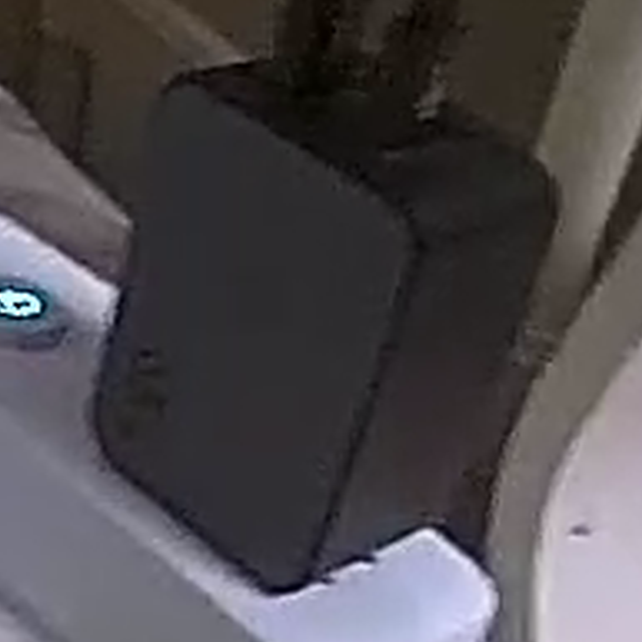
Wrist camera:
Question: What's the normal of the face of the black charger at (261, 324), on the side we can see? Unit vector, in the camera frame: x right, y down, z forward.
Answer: [-0.55, 0.29, -0.78]

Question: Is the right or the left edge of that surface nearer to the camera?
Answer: the right edge

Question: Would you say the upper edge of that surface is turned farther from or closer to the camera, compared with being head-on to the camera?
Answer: closer to the camera

